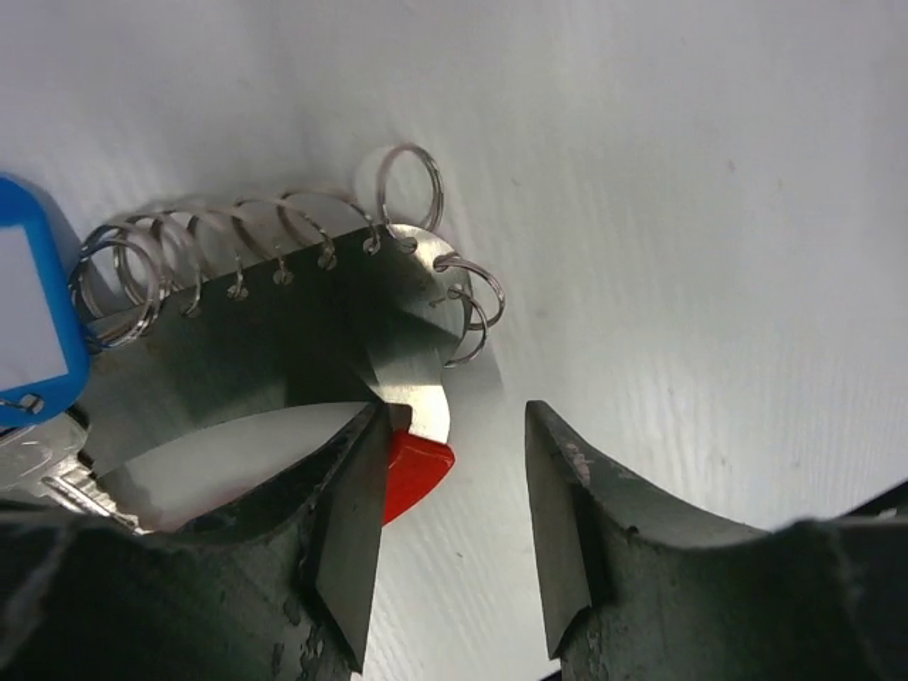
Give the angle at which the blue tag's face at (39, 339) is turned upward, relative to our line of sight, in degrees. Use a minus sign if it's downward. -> -11
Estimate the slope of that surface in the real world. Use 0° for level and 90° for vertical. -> 11 degrees
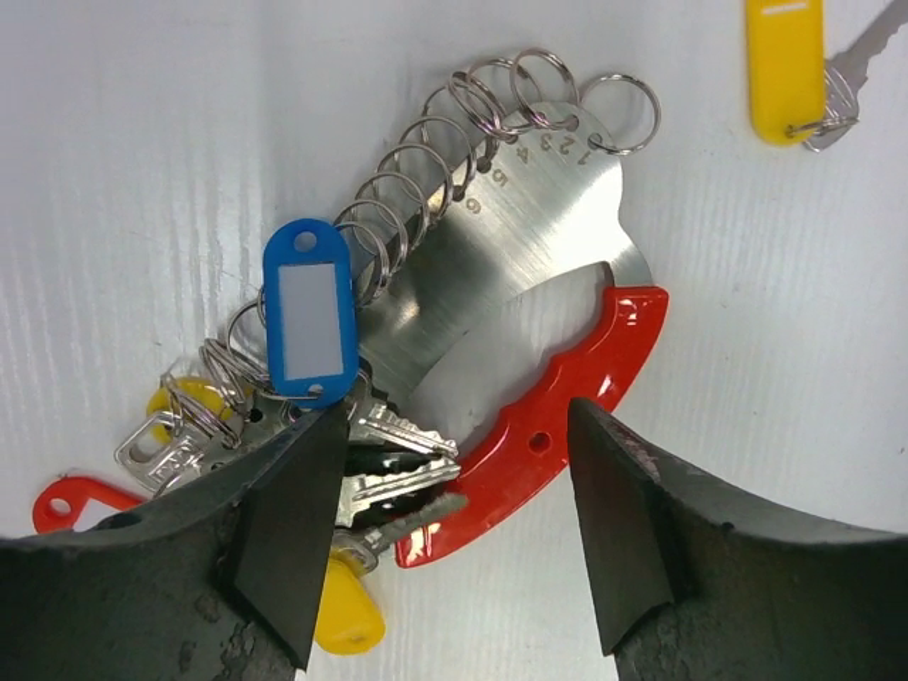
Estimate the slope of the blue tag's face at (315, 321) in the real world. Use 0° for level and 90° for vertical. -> 16 degrees
